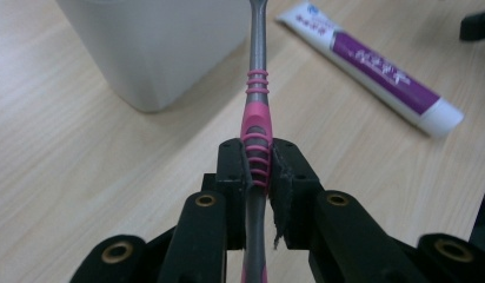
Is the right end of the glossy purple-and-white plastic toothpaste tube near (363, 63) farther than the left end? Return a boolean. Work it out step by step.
Ends: right (452, 129); left (285, 6)
Axis, left to right (right, down, forward): (0.63, 0.69, -0.35)
Result: False
